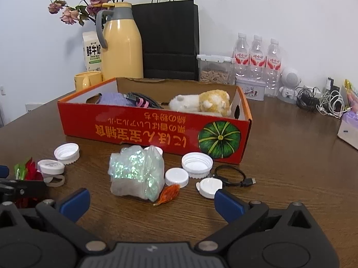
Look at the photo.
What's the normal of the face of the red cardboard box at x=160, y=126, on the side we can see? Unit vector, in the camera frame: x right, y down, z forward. [-0.23, 0.47, -0.85]
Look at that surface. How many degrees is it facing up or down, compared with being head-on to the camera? down by 28°
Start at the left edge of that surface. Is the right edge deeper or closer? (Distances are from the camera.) closer
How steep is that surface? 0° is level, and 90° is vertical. 87°
